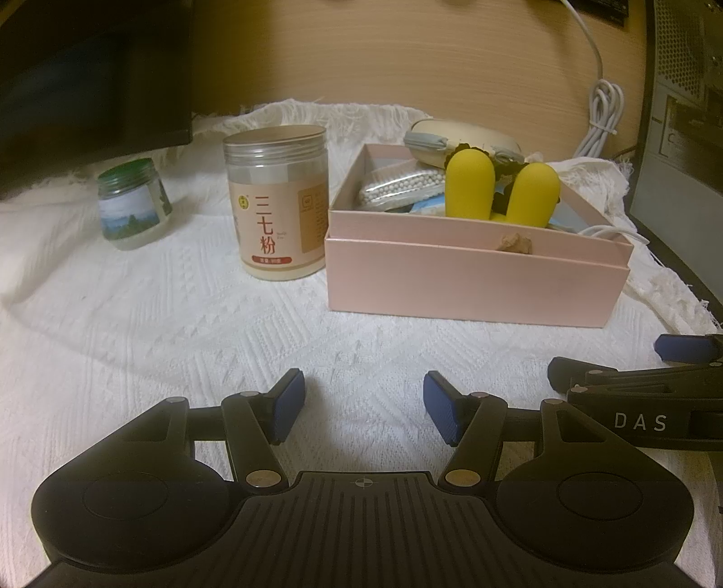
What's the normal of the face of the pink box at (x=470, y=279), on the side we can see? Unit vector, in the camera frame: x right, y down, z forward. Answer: (-0.10, 0.57, -0.82)
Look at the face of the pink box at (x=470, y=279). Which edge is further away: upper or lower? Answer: lower
